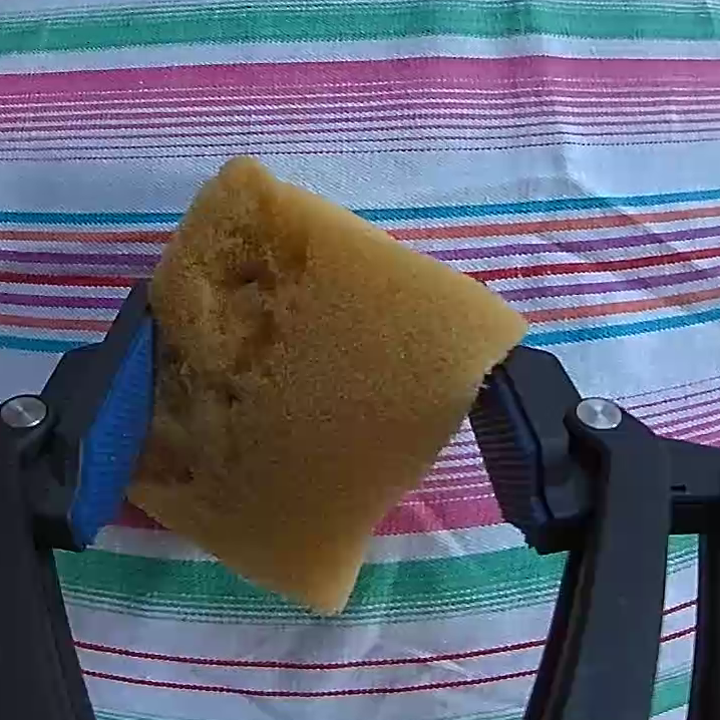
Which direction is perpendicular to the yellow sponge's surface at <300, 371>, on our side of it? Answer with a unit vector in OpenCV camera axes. x=-0.19, y=0.06, z=-0.98
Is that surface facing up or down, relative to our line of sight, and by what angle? down by 5 degrees
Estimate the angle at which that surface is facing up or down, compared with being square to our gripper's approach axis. up by 33 degrees
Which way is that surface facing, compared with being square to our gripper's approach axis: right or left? left
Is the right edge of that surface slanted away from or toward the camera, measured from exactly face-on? toward
